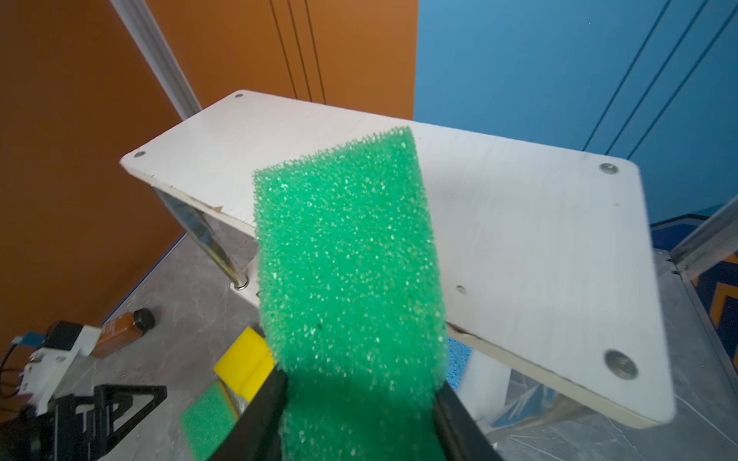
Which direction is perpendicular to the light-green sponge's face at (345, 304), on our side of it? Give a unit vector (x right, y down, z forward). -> x=-0.10, y=-0.21, z=-0.97
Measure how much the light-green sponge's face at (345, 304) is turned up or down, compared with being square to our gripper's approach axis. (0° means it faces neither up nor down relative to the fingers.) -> up by 40°
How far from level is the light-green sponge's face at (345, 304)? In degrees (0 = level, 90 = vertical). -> 29°
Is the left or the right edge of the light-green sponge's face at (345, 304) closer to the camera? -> the right edge
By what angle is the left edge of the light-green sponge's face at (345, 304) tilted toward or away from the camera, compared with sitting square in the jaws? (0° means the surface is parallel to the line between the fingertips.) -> away from the camera by 8°
